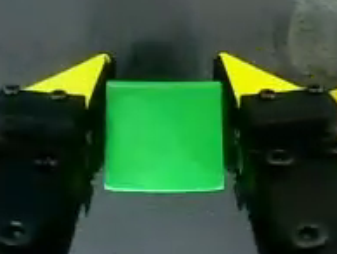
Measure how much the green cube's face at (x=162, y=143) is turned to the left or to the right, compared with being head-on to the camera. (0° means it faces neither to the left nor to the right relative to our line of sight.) To the right by 2°.
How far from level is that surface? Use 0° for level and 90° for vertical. 4°.
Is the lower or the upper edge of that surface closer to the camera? The upper edge.
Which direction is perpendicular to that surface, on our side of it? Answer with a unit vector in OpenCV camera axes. x=0.05, y=0.10, z=-0.99
